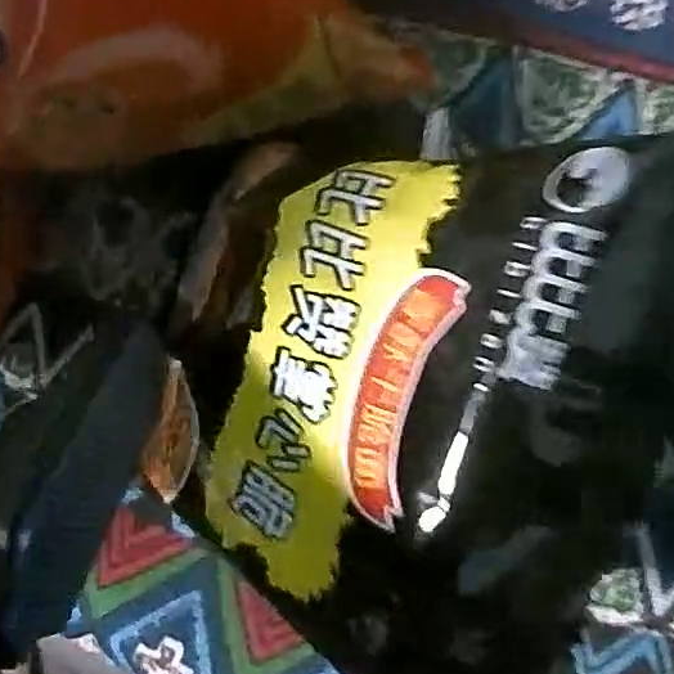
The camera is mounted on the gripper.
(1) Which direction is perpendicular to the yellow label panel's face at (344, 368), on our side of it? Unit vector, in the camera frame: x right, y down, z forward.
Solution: [-0.67, -0.07, -0.74]
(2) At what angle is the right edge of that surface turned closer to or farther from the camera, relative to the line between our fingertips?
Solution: closer to the camera by 38 deg
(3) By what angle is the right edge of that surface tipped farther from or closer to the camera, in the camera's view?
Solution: closer to the camera by 42 deg
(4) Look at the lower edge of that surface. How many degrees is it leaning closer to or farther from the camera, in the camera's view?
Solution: closer to the camera by 3 deg
